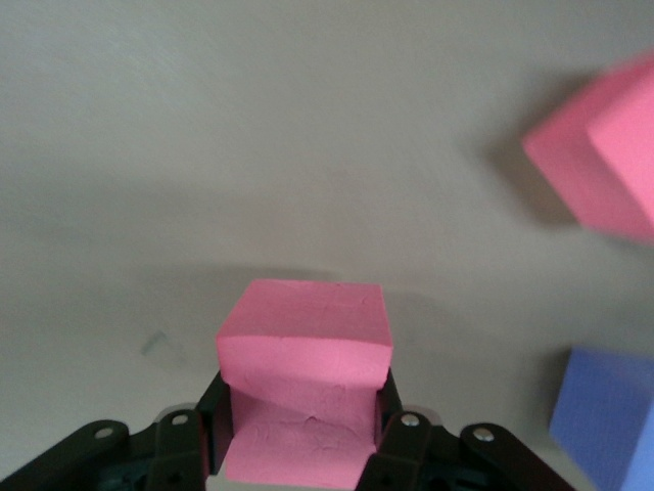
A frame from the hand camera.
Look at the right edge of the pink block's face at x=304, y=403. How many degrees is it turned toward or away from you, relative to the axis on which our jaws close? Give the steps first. Normal (right, down, forward): (-0.02, 0.24, -0.97)
Line between the fingertips: (1.00, -0.02, -0.01)
Result: Toward me by 1°
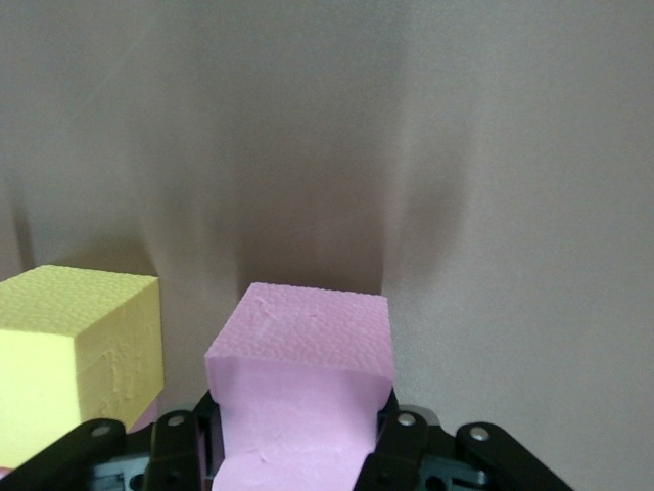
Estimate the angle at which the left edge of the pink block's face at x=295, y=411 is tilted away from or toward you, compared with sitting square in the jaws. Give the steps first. Normal (right, down, forward): (-0.05, 0.34, -0.94)
Line between the fingertips: (1.00, -0.02, -0.01)
Result: Away from me by 3°
